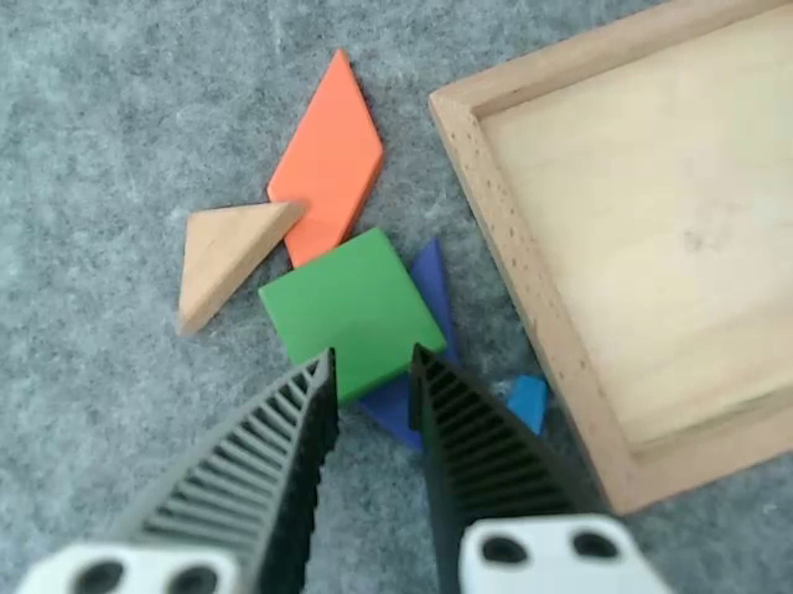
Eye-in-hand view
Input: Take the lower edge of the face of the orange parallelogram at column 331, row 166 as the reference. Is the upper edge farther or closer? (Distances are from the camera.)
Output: farther
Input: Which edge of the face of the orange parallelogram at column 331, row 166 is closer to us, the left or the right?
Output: right
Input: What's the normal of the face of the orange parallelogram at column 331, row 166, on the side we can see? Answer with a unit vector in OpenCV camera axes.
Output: [-0.10, -0.22, -0.97]
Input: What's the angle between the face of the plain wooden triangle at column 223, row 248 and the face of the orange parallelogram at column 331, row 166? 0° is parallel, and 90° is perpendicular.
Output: 13°
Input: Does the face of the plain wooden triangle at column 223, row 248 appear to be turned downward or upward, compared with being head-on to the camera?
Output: up
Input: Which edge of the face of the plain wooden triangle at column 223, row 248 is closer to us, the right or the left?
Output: right
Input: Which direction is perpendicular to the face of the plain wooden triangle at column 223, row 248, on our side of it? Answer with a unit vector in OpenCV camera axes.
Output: [-0.31, -0.26, -0.91]
